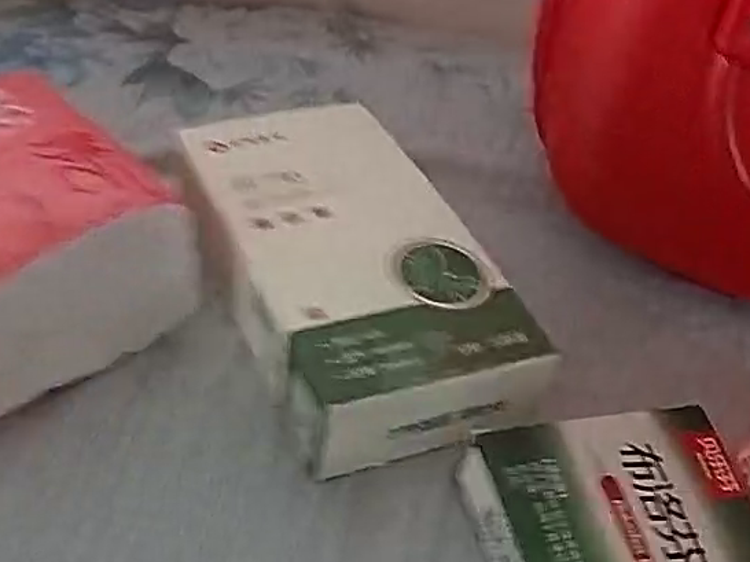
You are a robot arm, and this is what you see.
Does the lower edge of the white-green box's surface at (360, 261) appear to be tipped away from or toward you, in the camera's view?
toward

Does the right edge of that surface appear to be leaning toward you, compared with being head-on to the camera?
nope

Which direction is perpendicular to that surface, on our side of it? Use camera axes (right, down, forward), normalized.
[0.13, -0.72, -0.68]

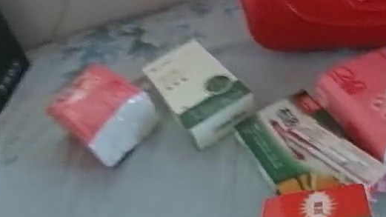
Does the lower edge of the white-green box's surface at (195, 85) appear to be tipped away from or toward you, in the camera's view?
toward

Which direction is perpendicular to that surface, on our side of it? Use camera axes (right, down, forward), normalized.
[-0.30, -0.69, -0.66]

